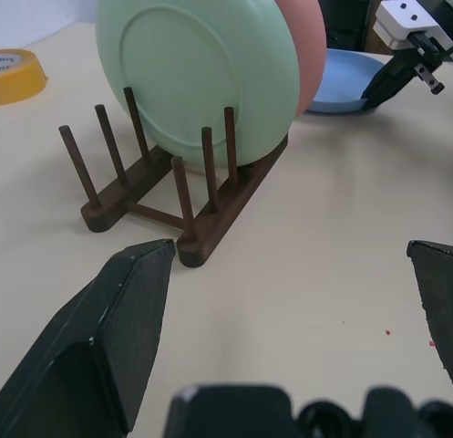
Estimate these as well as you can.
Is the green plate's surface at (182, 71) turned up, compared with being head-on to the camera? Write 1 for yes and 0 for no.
0
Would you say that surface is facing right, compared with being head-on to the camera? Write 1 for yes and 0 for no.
0
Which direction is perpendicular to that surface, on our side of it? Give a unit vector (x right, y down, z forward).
(-0.41, 0.65, -0.64)
